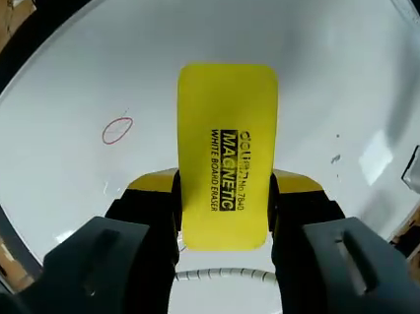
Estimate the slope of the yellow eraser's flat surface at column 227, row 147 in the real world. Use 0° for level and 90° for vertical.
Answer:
4°
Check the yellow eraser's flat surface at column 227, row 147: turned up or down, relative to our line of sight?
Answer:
down
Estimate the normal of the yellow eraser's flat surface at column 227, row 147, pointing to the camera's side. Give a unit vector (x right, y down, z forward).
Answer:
[-0.04, 0.31, -0.95]
